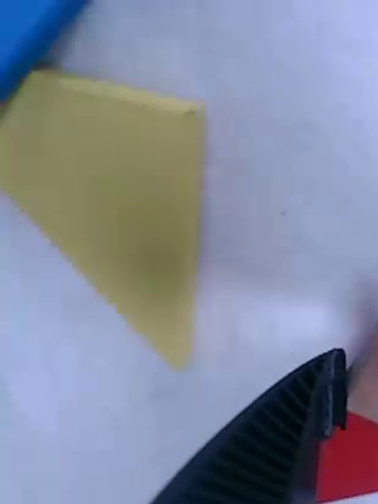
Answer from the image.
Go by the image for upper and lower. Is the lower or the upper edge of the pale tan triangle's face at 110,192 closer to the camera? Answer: the upper edge
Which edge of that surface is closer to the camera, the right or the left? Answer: the right edge
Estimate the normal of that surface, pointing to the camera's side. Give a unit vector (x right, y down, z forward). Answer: [-0.34, 0.37, -0.86]
